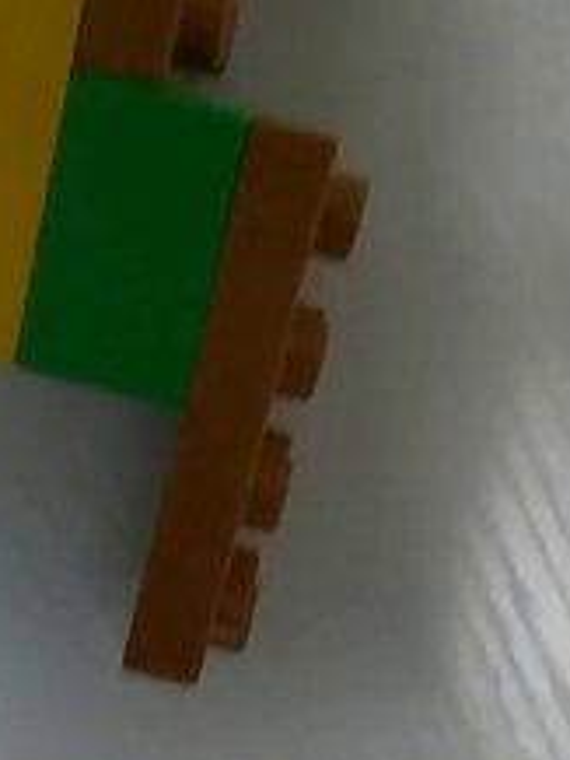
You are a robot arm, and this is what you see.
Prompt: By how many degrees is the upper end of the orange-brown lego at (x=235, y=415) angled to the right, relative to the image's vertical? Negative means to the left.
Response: 13

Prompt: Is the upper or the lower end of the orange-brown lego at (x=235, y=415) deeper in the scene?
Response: the lower end

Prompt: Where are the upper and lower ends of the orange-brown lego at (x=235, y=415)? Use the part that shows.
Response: (x=299, y=131) and (x=176, y=680)

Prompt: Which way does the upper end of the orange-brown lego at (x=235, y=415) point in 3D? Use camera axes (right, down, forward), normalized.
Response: [0.23, -0.96, -0.15]

